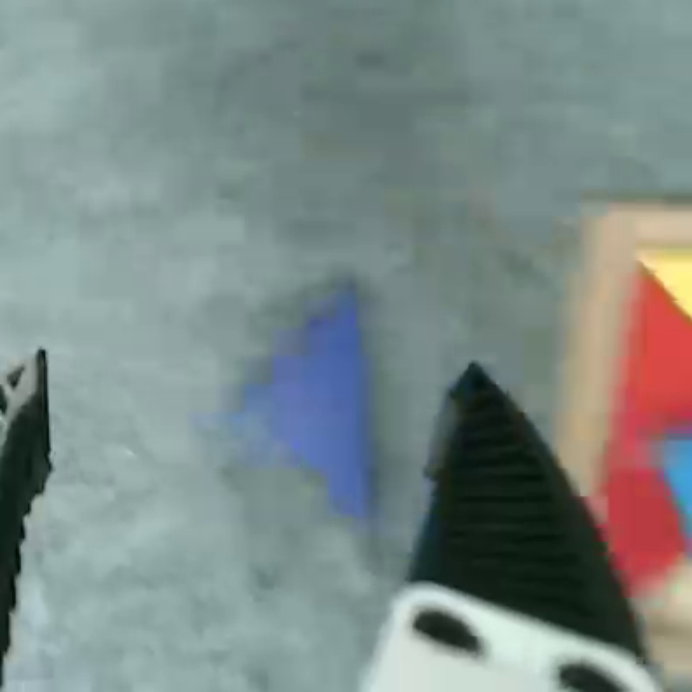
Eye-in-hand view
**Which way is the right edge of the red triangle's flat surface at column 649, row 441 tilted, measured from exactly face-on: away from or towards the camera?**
away

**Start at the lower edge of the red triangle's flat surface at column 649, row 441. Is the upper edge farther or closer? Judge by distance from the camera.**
closer

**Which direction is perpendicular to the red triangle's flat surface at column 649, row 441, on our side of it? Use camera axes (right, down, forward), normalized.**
[0.15, 0.14, -0.98]

